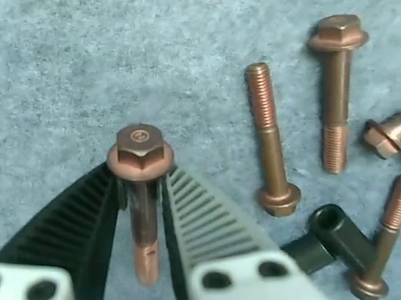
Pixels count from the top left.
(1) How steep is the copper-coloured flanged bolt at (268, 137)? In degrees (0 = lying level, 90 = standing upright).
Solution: 3°
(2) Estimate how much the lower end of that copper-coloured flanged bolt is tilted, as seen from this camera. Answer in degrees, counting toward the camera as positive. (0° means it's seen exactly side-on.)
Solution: -28
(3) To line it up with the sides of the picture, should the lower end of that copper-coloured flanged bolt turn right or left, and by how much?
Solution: turn it left by 10°
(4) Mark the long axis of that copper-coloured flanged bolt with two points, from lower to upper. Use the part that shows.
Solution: (281, 216) and (256, 63)
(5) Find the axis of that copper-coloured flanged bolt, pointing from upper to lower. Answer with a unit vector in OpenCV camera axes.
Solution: (0.20, 0.87, 0.46)
